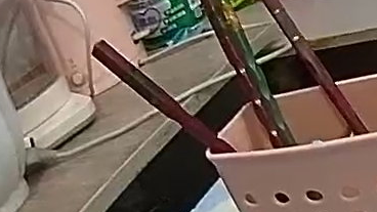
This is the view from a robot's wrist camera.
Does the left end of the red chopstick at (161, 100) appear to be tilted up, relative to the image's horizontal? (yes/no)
Yes.

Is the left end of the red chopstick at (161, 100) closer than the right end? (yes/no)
Yes.

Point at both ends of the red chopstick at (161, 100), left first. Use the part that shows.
(94, 44) and (230, 155)

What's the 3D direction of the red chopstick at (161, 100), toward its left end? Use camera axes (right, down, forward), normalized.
[-0.77, -0.60, -0.21]

